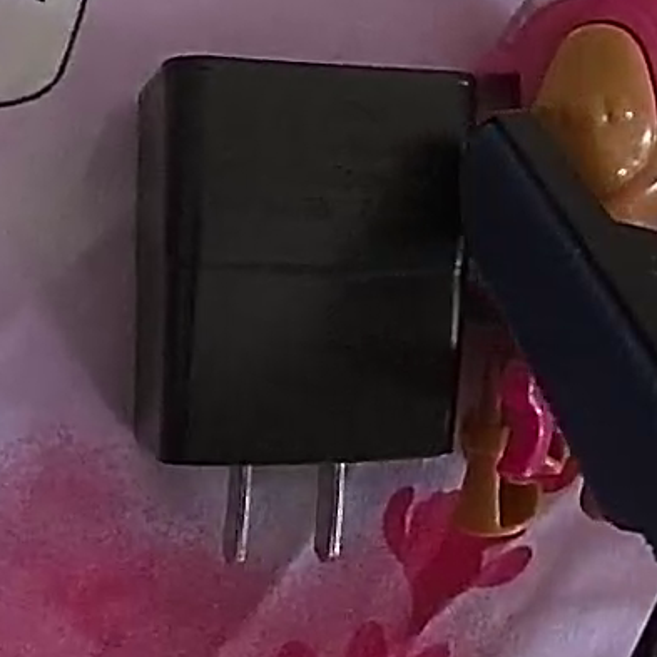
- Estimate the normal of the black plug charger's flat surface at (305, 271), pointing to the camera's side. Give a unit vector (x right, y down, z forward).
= [0.26, 0.09, -0.96]
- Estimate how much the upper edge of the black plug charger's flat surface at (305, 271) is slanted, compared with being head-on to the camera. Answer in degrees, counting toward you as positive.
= 2
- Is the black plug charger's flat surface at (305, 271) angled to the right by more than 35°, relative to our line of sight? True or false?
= False
